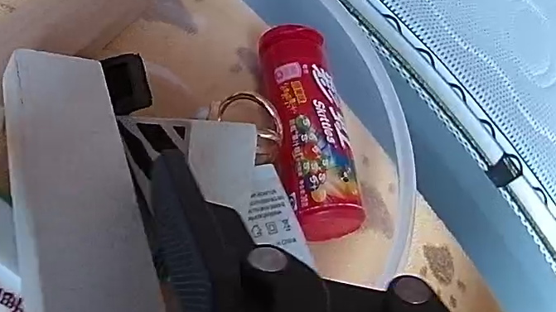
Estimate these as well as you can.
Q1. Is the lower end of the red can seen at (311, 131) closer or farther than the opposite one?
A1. Closer.

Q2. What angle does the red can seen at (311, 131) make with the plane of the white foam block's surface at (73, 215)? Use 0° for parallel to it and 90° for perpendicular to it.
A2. 7 degrees.

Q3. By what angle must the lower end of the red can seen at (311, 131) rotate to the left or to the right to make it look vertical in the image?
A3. Turn it to the left by 13 degrees.

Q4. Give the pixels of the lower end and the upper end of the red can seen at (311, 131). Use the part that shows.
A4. (331, 239) and (283, 24)

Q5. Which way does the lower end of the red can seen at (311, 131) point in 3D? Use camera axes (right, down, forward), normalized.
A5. [0.17, 0.88, -0.45]

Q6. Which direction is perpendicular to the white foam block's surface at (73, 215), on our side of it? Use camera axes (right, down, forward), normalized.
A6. [0.50, -0.57, -0.66]

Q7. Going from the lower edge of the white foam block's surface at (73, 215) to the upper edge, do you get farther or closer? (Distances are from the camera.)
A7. Farther.

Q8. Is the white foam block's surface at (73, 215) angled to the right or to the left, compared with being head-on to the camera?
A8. To the right.

